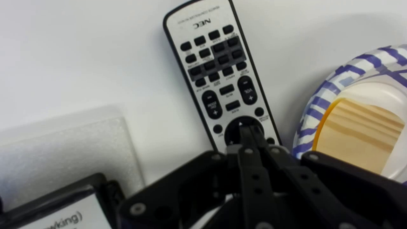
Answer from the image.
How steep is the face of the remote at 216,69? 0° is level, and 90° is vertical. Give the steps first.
Normal (right, down, forward): (0.09, 0.18, -0.98)
Up: (0.09, 0.12, -0.99)
Result: 4 deg
